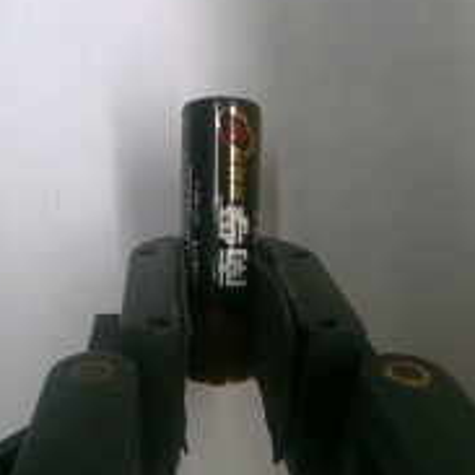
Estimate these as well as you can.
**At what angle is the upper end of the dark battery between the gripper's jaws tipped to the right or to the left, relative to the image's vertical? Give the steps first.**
Ends: upper (216, 97); lower (222, 382)
Result: to the left by 1°

